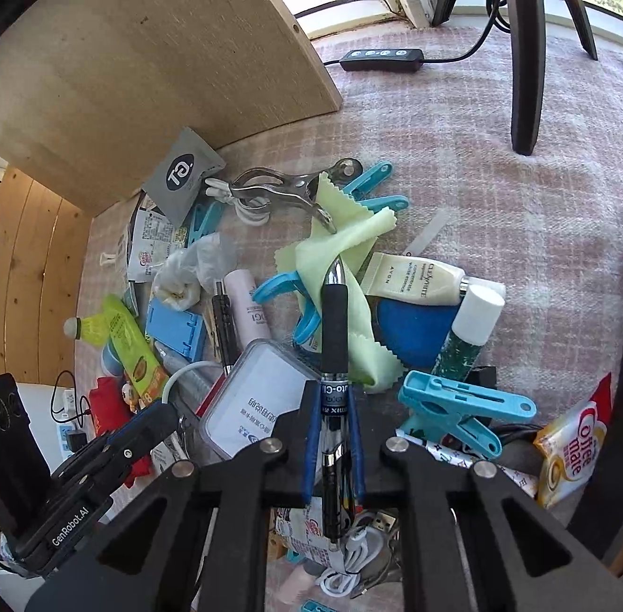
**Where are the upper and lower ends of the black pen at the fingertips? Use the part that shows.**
[334, 257] and [337, 543]

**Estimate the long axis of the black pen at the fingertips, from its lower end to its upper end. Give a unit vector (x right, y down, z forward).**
x=0.00, y=-0.99, z=0.15

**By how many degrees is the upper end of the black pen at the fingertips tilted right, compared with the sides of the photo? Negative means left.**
-1

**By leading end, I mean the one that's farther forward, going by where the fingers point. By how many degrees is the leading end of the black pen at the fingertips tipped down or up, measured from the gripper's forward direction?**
68° up

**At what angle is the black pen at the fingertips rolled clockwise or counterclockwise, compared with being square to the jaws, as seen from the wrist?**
1° counterclockwise

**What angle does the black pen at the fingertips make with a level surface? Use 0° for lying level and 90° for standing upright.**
1°

